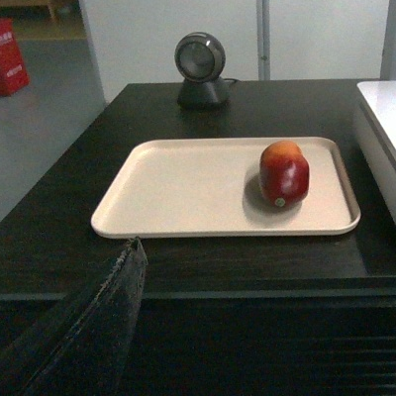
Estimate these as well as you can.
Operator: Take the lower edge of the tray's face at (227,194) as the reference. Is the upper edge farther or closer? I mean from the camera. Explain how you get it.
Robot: Normal (right, down, forward): x=-0.13, y=-0.82, z=-0.56
Result: farther
